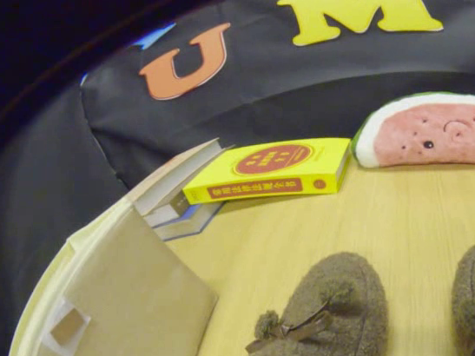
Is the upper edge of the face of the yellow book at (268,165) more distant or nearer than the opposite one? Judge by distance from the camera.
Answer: More distant
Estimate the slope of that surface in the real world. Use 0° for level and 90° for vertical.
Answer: 11°
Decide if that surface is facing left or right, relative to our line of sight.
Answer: Left
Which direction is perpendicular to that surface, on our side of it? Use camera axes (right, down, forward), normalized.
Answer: x=-0.31, y=-0.86, z=-0.40
